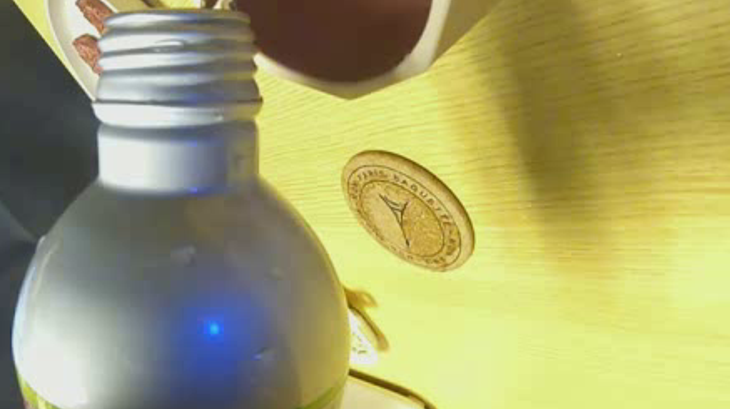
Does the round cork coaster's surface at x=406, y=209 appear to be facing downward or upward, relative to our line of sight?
Downward

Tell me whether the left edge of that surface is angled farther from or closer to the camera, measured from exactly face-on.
Farther from the camera

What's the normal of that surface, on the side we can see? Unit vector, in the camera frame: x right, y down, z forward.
x=-0.57, y=0.63, z=-0.53

